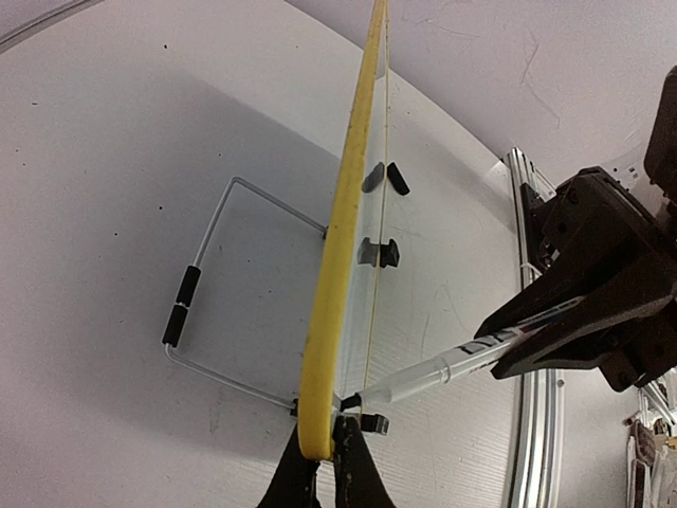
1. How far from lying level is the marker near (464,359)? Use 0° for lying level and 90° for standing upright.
21 degrees
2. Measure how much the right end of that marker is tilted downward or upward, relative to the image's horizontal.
up by 25 degrees
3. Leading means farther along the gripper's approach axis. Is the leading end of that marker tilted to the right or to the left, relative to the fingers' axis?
right
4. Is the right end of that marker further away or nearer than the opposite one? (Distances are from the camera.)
further away
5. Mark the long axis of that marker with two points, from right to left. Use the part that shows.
(583,297) and (341,408)
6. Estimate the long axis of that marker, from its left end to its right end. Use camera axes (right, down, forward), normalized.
[0.93, -0.24, 0.27]
